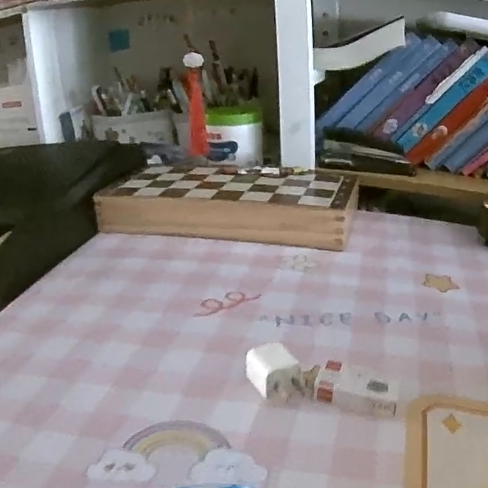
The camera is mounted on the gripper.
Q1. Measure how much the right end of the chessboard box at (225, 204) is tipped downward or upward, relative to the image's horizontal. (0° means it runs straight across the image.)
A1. 4 degrees down

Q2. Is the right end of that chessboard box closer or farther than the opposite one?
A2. Closer

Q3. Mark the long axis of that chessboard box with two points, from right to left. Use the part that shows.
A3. (356, 216) and (93, 200)

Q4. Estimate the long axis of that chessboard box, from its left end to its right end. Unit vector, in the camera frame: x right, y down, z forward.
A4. x=0.96, y=0.08, z=-0.26

